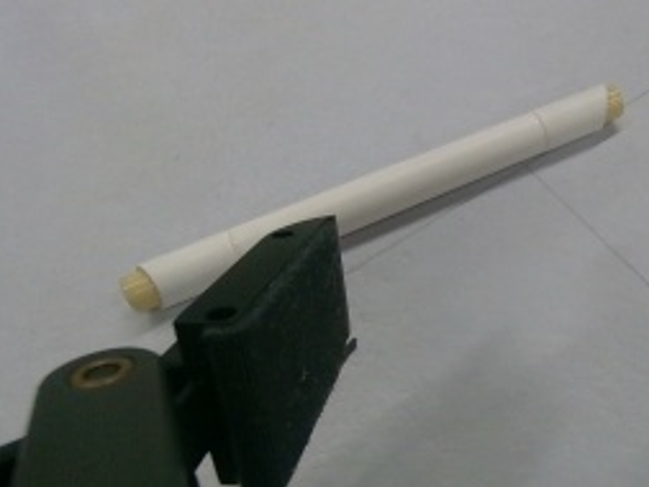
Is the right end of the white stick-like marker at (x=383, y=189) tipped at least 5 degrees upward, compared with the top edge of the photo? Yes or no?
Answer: Yes
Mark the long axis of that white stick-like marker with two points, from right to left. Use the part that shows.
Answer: (x=622, y=101) and (x=119, y=288)
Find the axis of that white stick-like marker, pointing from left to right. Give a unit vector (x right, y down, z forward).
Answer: x=0.92, y=-0.38, z=-0.03
